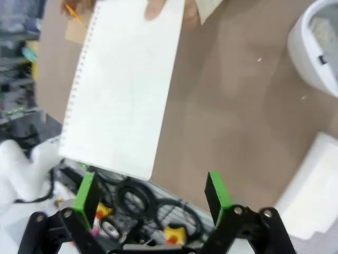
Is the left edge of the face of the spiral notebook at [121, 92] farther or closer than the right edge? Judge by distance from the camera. farther
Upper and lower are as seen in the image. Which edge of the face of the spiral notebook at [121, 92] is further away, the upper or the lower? the upper edge
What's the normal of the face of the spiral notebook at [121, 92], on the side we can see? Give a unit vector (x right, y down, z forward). [-0.13, -0.11, -0.98]
